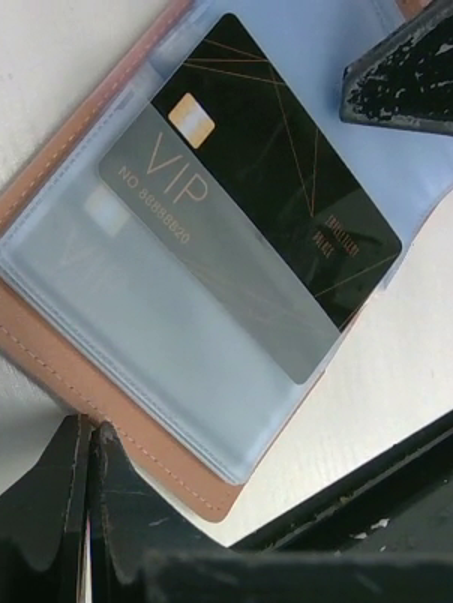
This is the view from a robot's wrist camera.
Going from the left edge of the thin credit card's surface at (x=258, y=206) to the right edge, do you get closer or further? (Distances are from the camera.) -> Further
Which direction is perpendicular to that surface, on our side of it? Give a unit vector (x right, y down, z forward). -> x=0.57, y=0.00, z=-0.82
